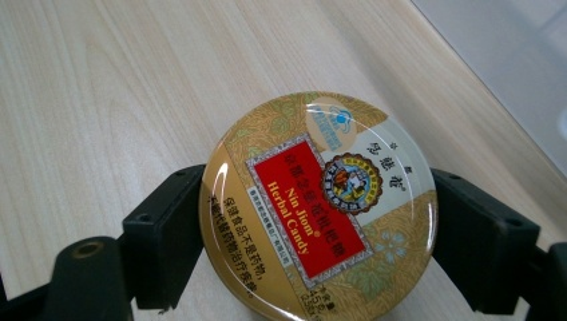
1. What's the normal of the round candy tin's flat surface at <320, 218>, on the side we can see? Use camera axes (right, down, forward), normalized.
(-0.03, -0.21, -0.98)
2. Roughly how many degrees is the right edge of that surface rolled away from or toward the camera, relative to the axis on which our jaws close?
2° toward
